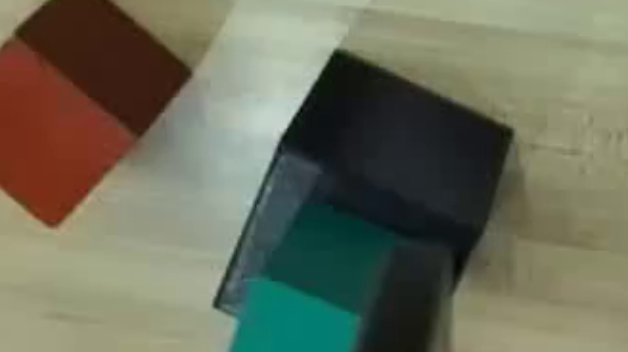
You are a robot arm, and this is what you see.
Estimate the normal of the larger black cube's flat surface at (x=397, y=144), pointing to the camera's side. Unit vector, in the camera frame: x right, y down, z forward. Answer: (0.32, -0.76, -0.56)
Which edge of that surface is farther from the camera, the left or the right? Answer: the right edge
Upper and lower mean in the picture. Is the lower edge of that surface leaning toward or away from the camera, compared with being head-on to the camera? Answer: toward the camera
